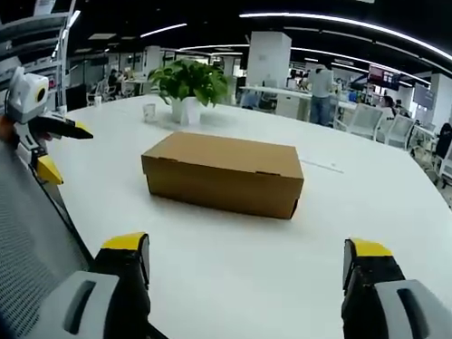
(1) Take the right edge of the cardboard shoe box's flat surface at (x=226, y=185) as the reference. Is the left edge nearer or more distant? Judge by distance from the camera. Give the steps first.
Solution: Normal (right, down, forward): [-0.22, 0.47, -0.85]
Result: More distant
